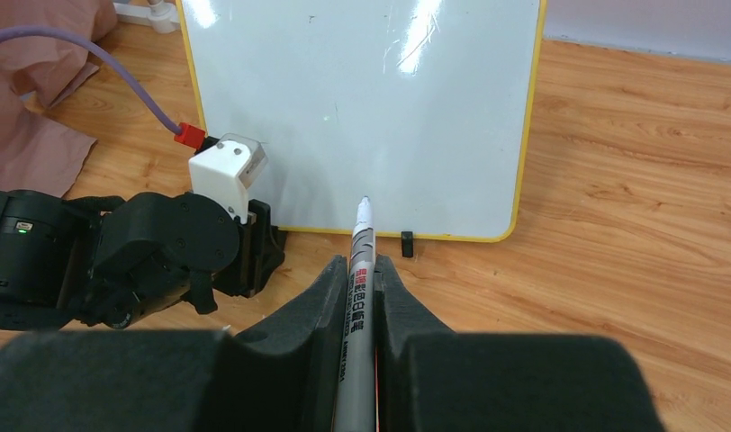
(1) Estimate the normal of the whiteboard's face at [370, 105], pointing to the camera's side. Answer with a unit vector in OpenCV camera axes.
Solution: x=-0.16, y=0.40, z=-0.90
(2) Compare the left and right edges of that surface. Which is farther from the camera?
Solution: Left
